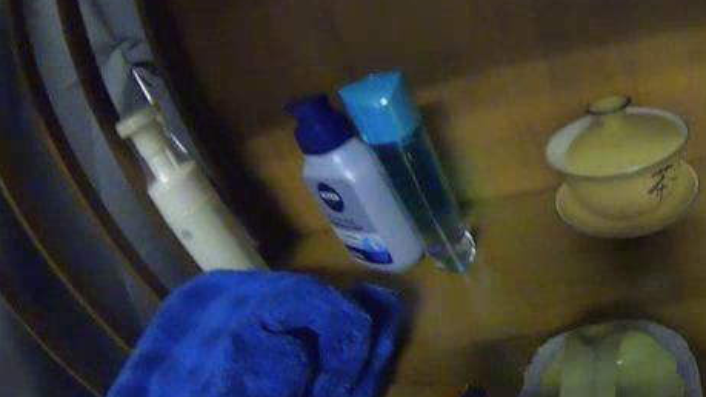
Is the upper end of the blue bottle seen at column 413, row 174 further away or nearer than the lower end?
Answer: nearer
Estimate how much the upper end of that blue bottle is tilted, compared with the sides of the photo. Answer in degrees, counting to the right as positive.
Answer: -27
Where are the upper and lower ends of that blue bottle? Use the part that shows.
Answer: column 367, row 76 and column 465, row 270
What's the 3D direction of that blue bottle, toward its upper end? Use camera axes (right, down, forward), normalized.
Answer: (-0.44, -0.78, -0.46)
